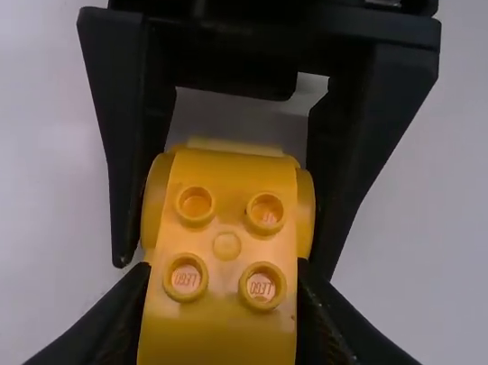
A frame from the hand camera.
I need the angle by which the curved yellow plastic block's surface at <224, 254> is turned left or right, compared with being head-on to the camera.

Right by 1 deg

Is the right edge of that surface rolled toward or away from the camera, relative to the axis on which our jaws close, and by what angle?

Away by 1 deg

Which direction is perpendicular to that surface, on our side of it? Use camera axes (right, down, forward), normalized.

[0.07, -0.32, -0.94]

